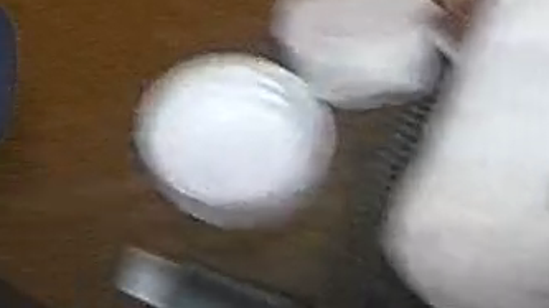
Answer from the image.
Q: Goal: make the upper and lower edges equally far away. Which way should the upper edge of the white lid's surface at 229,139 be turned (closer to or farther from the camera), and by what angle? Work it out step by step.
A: Normal (right, down, forward): (-0.09, -0.53, -0.84)
Result: turn it closer to the camera by 33 degrees
